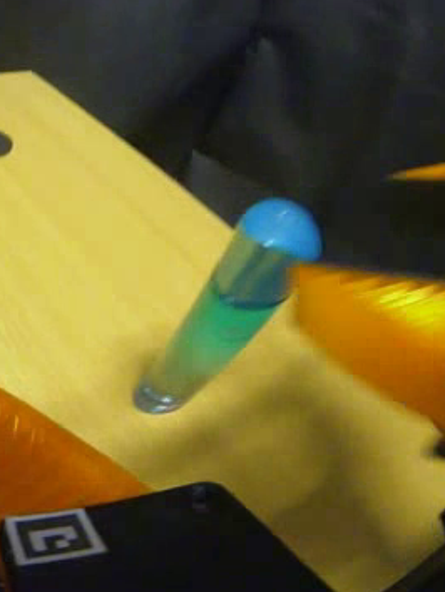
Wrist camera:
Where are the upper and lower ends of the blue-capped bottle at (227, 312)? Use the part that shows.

(294, 203) and (145, 412)

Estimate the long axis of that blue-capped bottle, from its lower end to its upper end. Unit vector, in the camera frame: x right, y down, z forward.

(0.40, -0.67, -0.62)

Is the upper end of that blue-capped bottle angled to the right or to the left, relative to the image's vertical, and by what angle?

36 degrees right

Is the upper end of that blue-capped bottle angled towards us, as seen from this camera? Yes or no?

Yes

